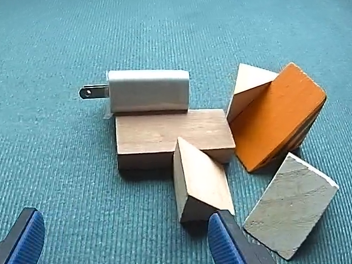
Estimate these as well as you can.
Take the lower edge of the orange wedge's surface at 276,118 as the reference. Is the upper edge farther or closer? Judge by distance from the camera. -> Farther
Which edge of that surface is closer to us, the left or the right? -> The right edge
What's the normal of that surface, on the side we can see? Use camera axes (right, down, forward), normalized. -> (-0.55, -0.26, -0.79)
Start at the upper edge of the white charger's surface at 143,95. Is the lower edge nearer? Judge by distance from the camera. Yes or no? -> No
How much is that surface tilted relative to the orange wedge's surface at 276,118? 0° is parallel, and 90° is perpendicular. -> 55°
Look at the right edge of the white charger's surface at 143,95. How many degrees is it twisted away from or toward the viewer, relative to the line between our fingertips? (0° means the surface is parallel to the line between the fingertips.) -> 0°
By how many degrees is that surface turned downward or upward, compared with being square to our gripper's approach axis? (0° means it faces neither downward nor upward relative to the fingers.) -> 2° downward
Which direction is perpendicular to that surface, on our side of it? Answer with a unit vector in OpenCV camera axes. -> (0.17, 0.30, -0.94)
